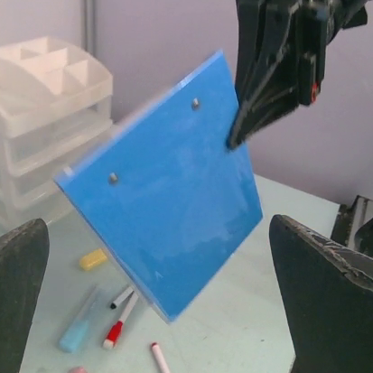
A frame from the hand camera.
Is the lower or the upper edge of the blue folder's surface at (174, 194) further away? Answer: the lower edge
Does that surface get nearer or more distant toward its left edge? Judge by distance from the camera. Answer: nearer
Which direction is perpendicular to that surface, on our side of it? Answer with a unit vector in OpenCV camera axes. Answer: [0.64, 0.38, -0.67]
